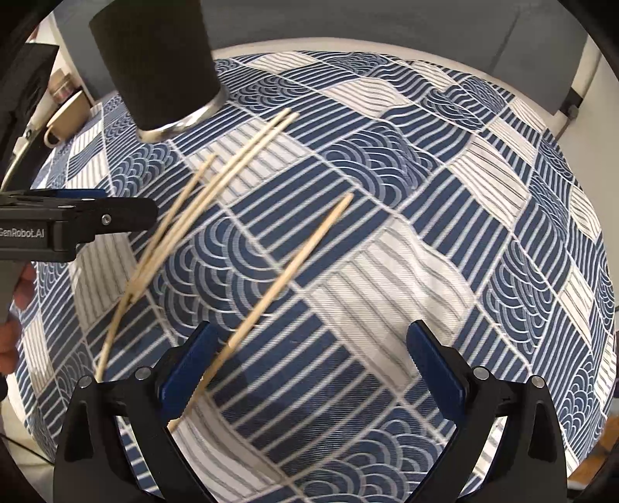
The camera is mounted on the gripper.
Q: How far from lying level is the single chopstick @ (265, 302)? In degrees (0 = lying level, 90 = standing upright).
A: 0 degrees
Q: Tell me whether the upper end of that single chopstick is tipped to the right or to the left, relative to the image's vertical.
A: to the right
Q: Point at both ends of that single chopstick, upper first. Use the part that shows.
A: (352, 192) and (181, 411)
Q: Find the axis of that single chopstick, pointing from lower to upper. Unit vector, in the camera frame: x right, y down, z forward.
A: x=0.58, y=-0.74, z=0.33
